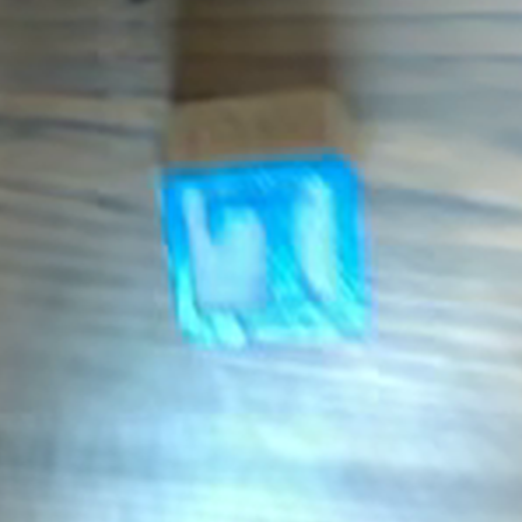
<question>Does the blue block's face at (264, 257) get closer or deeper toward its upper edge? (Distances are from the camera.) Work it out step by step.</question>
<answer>Normal (right, down, forward): [0.00, 0.40, -0.92]
Result: closer</answer>
